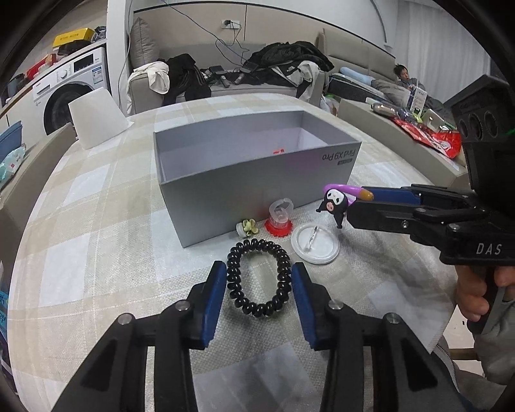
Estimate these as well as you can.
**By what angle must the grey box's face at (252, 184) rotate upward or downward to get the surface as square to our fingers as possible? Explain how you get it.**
Normal (right, down, forward): x=0.46, y=0.62, z=-0.63
Fingers: x=-0.01, y=-0.20, z=0.98
Result: Turn it up by 33°

